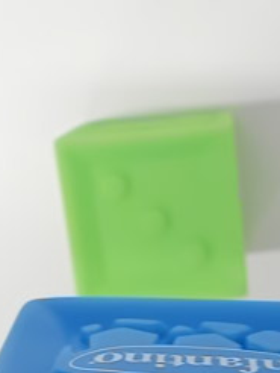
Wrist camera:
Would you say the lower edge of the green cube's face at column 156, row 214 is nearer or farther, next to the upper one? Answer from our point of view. farther
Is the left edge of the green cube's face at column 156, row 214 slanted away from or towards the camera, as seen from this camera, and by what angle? 4° away
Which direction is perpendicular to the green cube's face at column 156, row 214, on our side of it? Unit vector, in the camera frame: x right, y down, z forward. x=-0.10, y=0.15, z=-0.98
